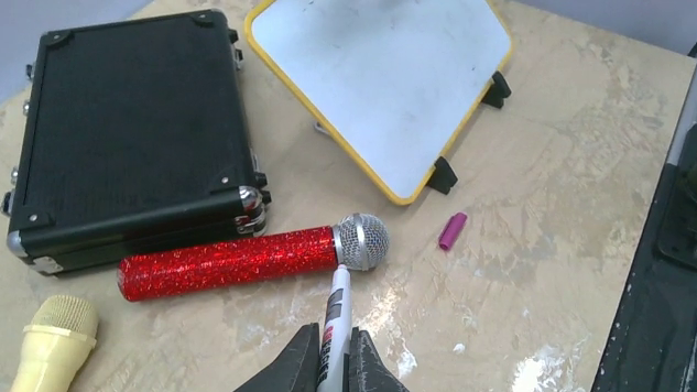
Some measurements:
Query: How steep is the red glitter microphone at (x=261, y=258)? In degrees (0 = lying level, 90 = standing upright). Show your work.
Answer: Ends: right (x=388, y=237); left (x=117, y=282)
Axis, left to right (right, down, forward): (0.99, -0.16, 0.05)
Up: (-0.01, -0.63, -0.78)
Result: 3°
